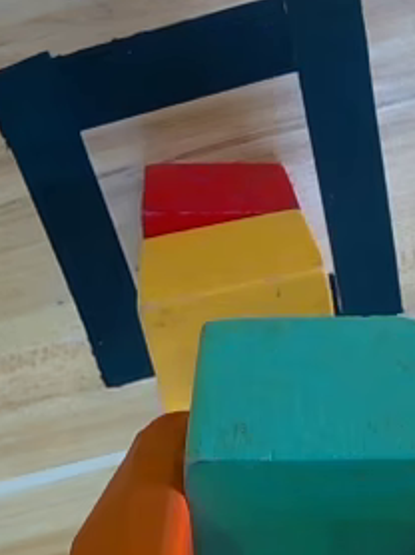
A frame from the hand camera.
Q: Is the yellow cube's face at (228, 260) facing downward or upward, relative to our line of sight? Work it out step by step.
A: Normal (right, down, forward): x=-0.20, y=-0.87, z=-0.44
Result: Upward
